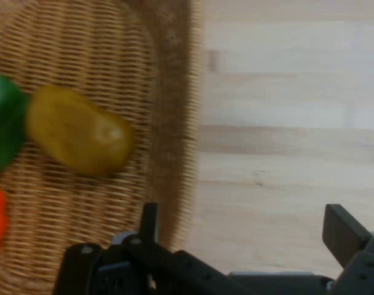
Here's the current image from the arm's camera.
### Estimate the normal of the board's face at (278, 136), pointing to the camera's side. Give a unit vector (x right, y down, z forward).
x=-0.10, y=-0.18, z=-0.98

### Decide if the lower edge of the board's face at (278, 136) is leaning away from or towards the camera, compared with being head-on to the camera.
Towards the camera

